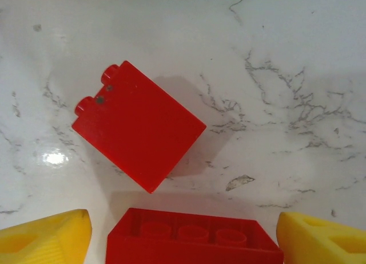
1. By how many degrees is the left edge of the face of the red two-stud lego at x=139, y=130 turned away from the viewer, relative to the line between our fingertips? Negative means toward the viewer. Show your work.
Normal (right, down, forward): [-0.02, -0.04, -1.00]
Line between the fingertips: [1.00, 0.00, -0.01]
Result: 0
